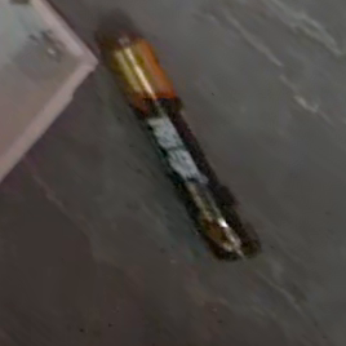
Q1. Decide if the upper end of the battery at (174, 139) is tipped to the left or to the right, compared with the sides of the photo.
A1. Left

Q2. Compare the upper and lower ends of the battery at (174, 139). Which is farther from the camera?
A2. Lower

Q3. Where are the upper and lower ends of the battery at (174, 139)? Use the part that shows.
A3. (118, 32) and (238, 259)

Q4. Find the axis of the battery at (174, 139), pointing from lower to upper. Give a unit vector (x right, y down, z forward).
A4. [-0.35, -0.88, -0.31]

